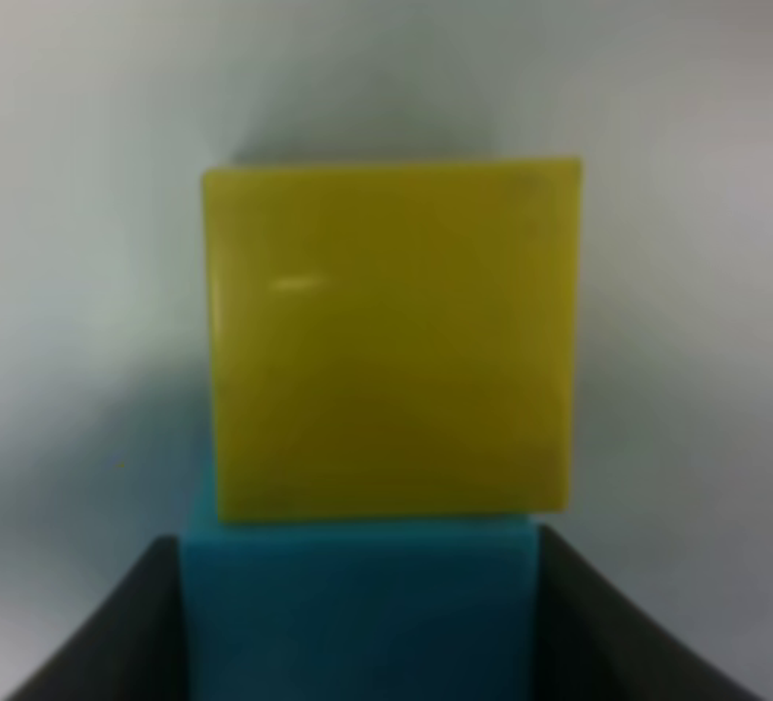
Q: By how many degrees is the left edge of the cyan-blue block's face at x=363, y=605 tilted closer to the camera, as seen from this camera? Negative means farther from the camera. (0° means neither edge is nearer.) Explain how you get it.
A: Normal (right, down, forward): (0.10, 0.20, -0.97)
Result: 4
